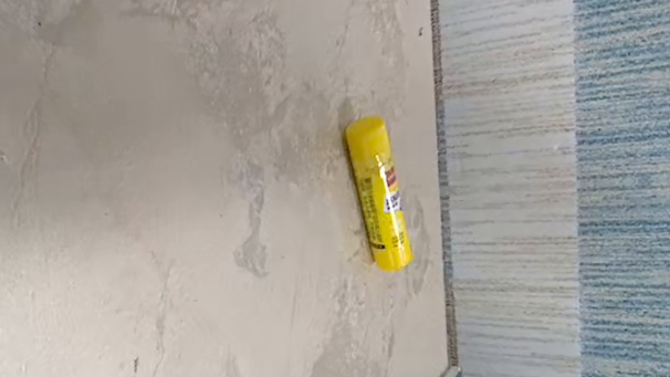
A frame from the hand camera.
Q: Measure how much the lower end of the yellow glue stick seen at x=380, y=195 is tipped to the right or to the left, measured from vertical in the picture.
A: Right by 11 degrees
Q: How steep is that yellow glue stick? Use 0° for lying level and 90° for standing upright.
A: 1 degree
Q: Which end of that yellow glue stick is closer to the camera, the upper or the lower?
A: Upper
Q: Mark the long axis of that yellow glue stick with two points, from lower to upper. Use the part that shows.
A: x=394, y=271 and x=365, y=118
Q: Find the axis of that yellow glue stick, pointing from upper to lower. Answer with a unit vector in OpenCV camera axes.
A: [0.22, 0.89, 0.41]
